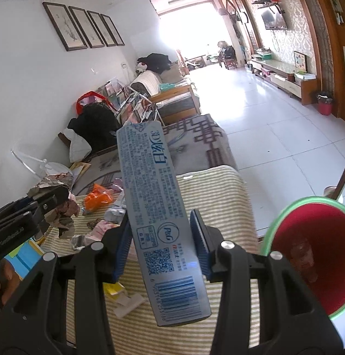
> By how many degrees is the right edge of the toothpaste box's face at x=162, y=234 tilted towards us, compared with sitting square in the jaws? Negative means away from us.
2
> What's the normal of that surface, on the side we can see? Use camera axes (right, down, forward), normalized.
[0.03, -0.32, -0.95]
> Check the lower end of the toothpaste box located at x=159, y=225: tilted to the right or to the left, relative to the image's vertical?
right
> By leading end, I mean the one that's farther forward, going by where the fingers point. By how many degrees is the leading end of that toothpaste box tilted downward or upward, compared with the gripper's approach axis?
up by 54 deg
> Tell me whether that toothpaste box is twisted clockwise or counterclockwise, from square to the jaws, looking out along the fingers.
CCW
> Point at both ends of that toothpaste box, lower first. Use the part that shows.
x=182, y=324 and x=140, y=122
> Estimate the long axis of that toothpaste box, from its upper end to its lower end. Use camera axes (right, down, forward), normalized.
[0.22, 0.93, -0.31]
